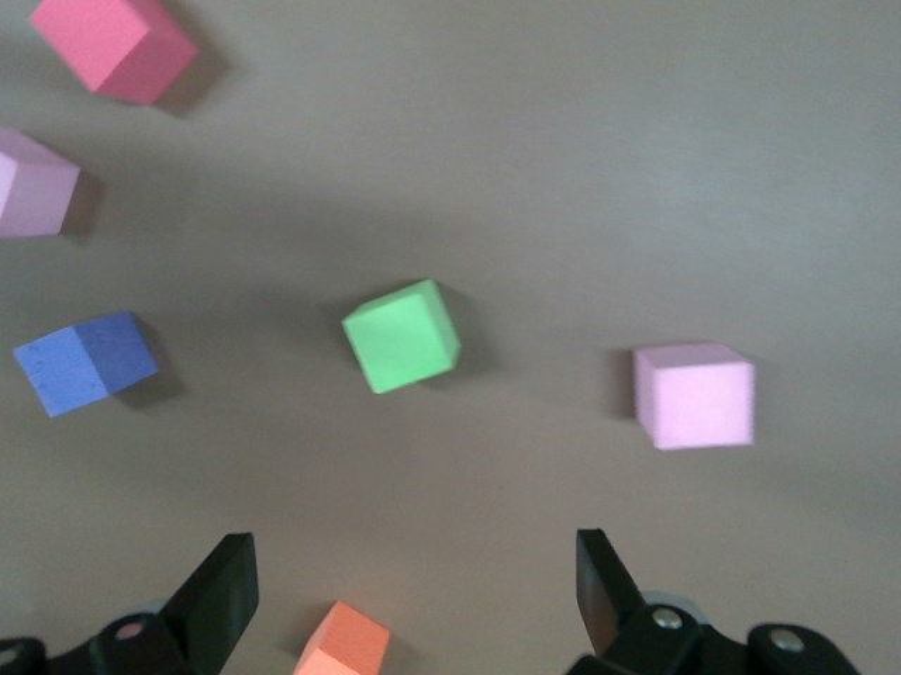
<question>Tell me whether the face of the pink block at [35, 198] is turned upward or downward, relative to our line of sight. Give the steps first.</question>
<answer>Normal (right, down, forward): (0.87, 0.49, 0.03)
Result: Downward.</answer>
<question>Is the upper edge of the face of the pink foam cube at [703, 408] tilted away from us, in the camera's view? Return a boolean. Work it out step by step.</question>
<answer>Normal (right, down, forward): (-0.13, 0.22, -0.97)
Result: False</answer>
